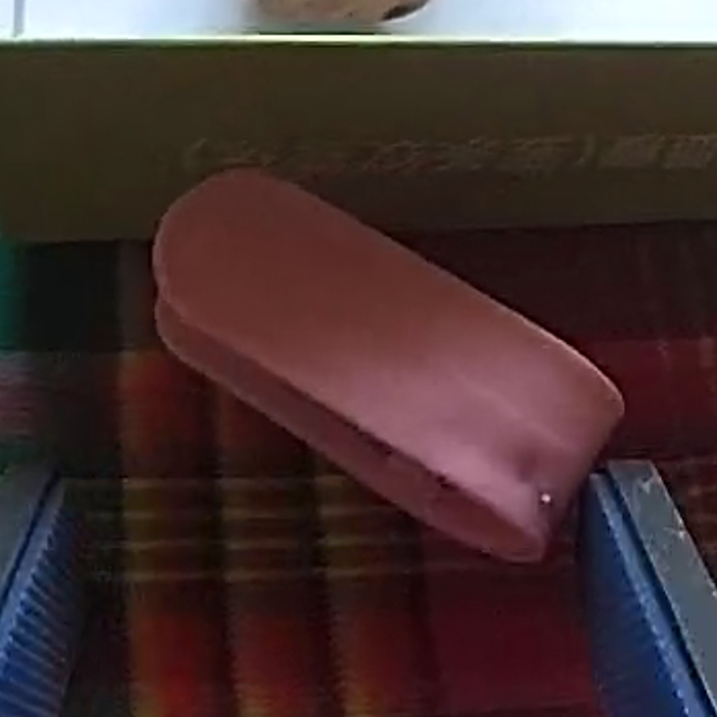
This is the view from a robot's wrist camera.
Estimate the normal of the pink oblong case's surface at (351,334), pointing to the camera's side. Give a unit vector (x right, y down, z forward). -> (0.03, -0.29, -0.96)
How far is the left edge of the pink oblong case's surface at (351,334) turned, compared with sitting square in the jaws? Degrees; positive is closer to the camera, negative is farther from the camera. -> 0
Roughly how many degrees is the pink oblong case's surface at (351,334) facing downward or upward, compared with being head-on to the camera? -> up by 18°
